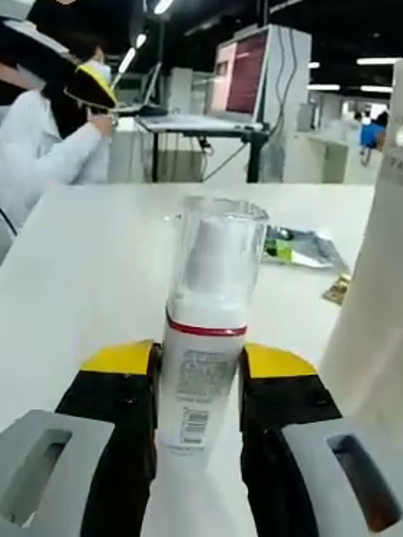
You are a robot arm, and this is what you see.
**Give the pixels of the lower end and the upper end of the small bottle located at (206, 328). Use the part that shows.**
(179, 454) and (230, 199)

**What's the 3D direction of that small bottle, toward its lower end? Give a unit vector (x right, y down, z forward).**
(-0.17, 0.96, 0.24)

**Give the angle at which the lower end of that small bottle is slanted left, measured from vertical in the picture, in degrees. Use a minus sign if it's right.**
11

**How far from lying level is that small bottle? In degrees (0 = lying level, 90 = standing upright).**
74°.

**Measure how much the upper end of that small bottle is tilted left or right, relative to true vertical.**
Right by 5°.

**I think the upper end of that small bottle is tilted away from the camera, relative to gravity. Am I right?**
Yes.

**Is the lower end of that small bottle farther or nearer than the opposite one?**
Farther.

